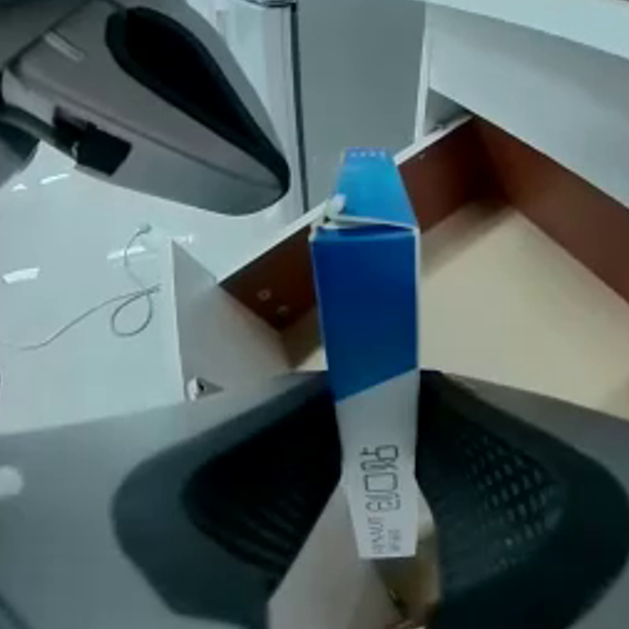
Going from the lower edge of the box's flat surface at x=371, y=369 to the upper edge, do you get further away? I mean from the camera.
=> No
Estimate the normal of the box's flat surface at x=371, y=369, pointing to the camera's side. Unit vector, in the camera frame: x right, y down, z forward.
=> x=-0.12, y=0.55, z=-0.82
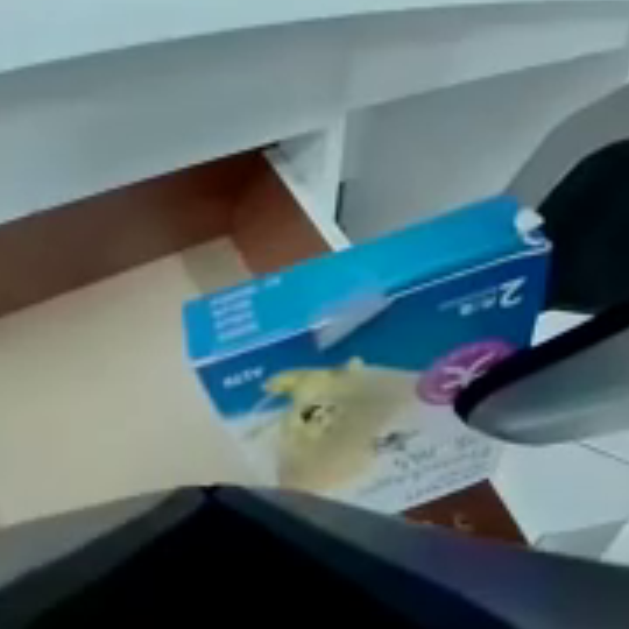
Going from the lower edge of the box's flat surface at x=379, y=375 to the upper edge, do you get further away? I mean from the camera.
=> No
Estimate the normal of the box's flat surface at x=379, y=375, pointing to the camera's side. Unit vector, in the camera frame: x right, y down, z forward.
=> x=0.28, y=0.71, z=-0.65
